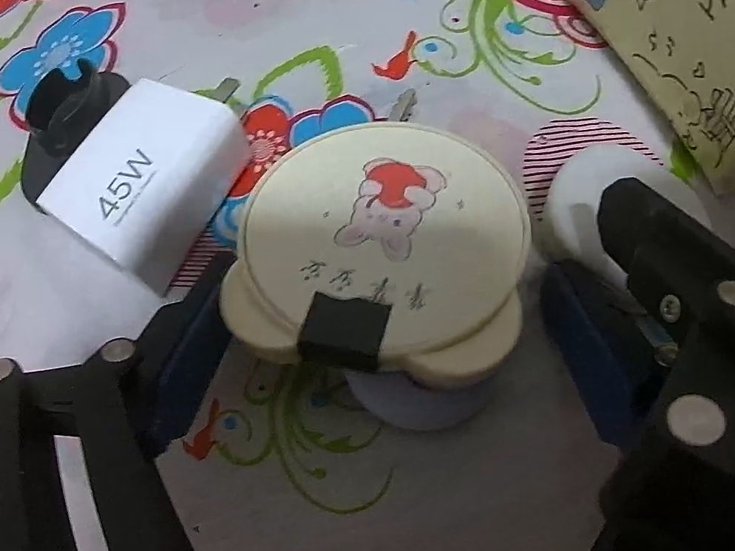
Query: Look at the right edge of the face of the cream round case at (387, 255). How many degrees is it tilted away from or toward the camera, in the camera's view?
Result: toward by 1°
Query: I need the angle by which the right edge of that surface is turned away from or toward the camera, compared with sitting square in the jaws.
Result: toward by 1°
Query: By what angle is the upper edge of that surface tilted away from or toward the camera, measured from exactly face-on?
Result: away by 30°
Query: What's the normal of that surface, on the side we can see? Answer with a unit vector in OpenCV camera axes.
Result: x=-0.05, y=-0.46, z=-0.89
